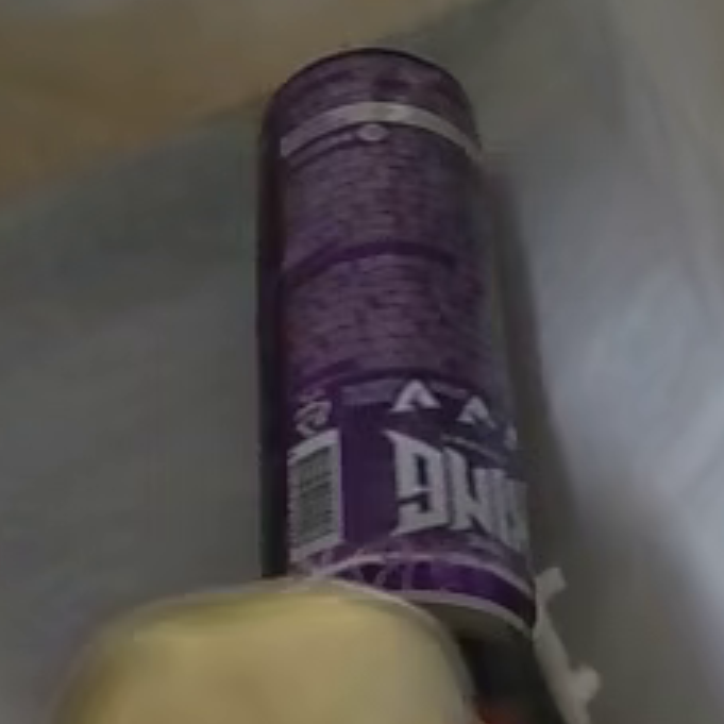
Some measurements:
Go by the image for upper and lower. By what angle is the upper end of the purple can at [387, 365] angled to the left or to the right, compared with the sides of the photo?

8° left

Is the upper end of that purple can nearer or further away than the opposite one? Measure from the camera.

further away

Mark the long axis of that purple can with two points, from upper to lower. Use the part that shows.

[343, 53] and [427, 647]

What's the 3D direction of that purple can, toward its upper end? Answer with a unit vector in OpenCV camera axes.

[-0.10, -0.74, 0.67]

